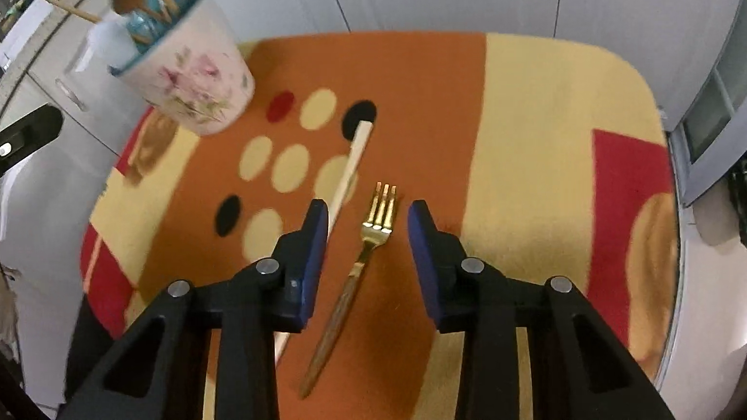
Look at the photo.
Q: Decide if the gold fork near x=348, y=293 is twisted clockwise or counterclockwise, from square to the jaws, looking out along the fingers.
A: Clockwise
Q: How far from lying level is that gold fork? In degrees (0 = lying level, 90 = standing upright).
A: 2 degrees
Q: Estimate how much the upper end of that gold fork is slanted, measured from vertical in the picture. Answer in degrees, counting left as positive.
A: -23
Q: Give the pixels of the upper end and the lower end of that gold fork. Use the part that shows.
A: x=392, y=185 and x=300, y=397
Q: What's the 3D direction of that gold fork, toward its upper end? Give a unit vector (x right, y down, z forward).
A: (0.36, -0.91, 0.21)
